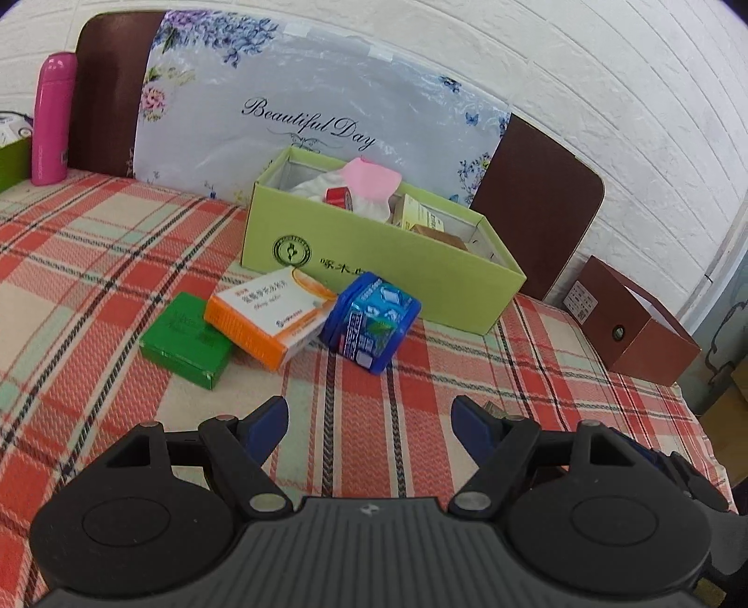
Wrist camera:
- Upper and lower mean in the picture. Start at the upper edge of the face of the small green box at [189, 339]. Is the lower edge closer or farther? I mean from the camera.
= Closer
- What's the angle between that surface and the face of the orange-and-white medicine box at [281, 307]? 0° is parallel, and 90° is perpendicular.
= 14°
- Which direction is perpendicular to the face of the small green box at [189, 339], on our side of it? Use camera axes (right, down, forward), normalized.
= (0.35, -0.73, -0.58)
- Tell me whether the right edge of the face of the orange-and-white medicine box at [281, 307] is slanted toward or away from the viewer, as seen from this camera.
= Away
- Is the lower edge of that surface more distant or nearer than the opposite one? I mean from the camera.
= Nearer
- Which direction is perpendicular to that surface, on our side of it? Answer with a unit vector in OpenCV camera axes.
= (0.48, -0.79, -0.38)
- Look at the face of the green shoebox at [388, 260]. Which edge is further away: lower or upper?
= Lower
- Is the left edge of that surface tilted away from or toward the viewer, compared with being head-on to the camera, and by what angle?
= 4° toward
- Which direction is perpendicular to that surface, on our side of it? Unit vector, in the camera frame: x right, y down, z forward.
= (0.02, 0.63, -0.78)
